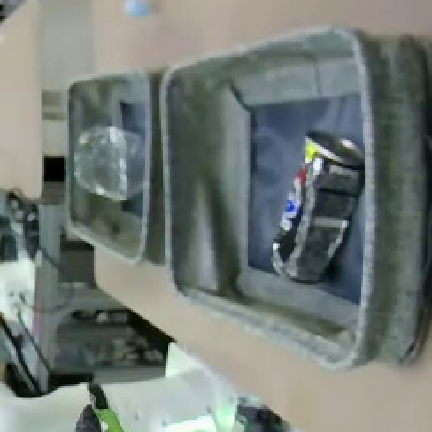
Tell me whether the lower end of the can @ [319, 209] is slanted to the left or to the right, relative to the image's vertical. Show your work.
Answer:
Ends: lower [293, 280]; upper [341, 136]
Result: left
